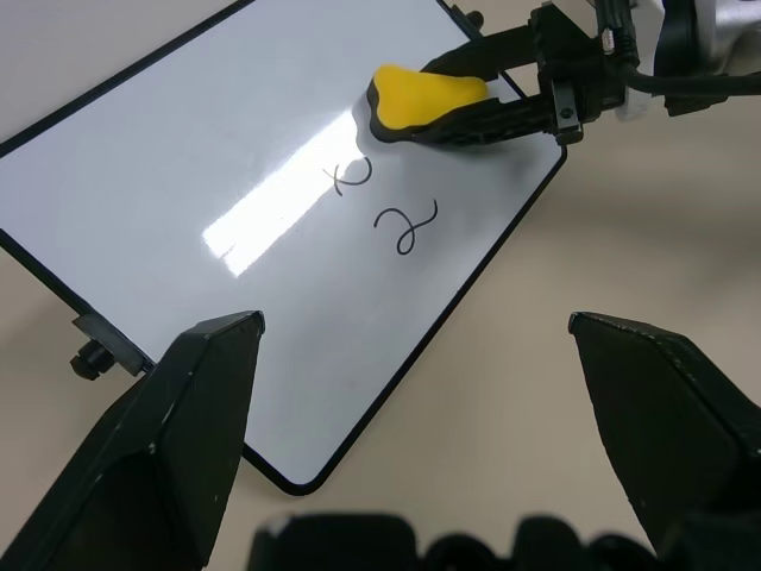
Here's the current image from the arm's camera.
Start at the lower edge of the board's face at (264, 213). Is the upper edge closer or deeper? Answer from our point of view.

deeper

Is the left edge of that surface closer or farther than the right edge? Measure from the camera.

closer

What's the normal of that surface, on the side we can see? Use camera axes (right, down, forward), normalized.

x=0.39, y=-0.20, z=-0.90

